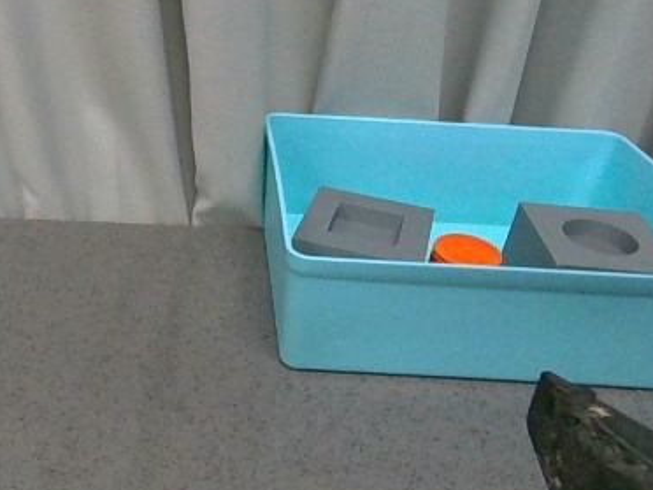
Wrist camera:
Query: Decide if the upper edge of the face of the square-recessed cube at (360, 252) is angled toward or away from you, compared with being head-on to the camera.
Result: away from me
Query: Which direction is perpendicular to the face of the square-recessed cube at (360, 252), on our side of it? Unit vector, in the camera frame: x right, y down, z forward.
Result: x=0.16, y=-0.84, z=-0.52
